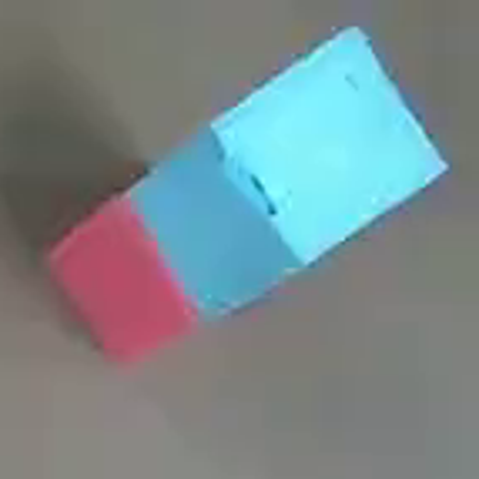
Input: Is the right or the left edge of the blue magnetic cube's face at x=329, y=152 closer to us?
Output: The left edge
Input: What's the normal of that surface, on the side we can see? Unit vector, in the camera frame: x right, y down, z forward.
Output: x=0.37, y=-0.18, z=-0.91
